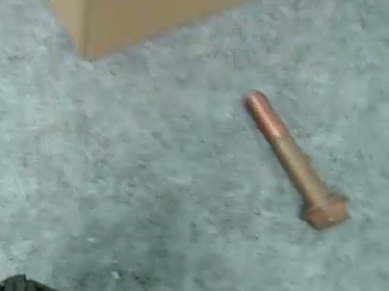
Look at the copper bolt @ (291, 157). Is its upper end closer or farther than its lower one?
farther
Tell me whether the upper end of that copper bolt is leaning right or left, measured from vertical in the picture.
left
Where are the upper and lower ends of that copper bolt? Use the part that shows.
(250, 93) and (334, 224)
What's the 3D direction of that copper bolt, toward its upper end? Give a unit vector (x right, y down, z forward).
[-0.44, -0.81, 0.40]
